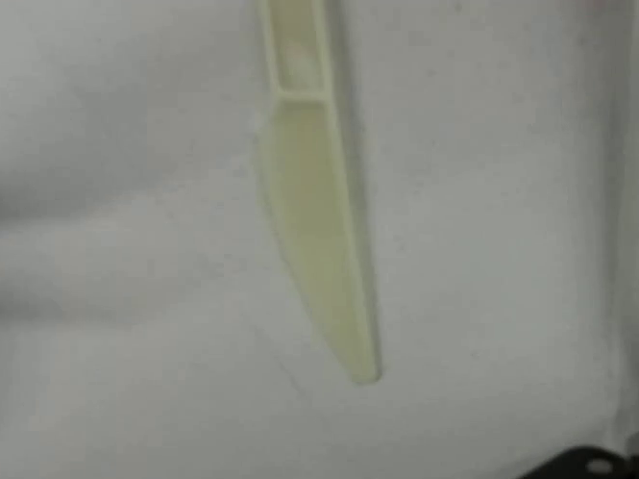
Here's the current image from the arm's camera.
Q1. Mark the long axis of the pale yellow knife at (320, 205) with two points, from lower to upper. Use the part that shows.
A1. (349, 386) and (286, 0)

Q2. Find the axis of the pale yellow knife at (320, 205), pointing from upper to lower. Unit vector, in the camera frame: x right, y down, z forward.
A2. [0.12, 0.91, 0.40]

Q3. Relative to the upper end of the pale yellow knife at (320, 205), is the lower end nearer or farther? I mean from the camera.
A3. farther

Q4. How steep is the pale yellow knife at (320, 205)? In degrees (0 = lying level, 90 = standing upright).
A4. 0 degrees

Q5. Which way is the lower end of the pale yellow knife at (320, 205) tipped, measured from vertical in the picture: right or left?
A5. right

